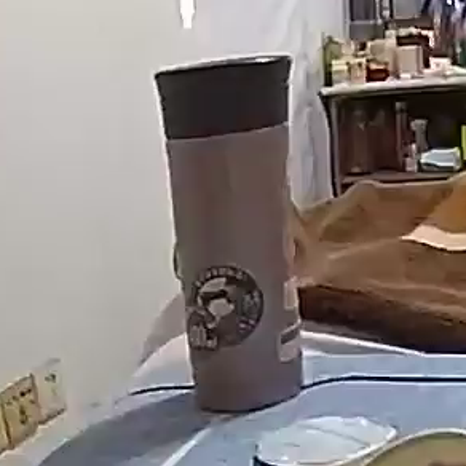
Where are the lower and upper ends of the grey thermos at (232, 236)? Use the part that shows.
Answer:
(246, 413) and (225, 59)
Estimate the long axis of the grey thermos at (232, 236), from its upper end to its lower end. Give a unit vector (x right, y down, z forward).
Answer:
[0.09, 0.99, 0.14]
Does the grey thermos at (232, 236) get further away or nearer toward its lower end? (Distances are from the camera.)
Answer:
Further away
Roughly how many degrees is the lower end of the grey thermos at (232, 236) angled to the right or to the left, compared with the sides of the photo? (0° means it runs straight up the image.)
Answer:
Right by 3 deg
